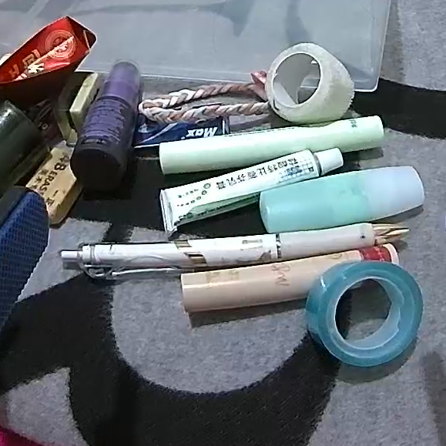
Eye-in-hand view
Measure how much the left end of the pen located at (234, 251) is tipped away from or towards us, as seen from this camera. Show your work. Ends: left (61, 258); right (405, 228)
Axis, right to left (right, down, forward): (-0.99, 0.09, 0.10)
Result: 5 deg away from us
